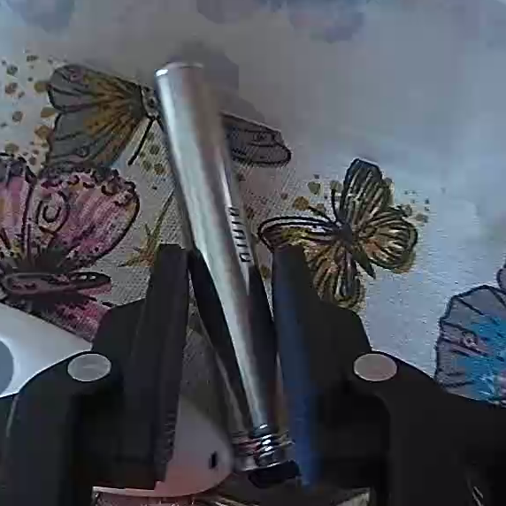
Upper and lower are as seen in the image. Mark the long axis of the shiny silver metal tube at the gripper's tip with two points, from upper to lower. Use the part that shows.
(183, 61) and (268, 466)
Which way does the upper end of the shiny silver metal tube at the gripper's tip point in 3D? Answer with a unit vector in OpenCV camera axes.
[-0.22, -0.94, 0.27]
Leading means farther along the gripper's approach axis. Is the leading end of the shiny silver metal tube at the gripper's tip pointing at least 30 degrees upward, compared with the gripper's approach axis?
Yes
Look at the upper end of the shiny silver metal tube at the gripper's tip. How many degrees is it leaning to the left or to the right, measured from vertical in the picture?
12 degrees to the left
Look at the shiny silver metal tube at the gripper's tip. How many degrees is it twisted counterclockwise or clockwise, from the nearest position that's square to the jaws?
16 degrees counterclockwise
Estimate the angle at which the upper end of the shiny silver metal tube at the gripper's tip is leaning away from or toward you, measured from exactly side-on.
18 degrees away from me
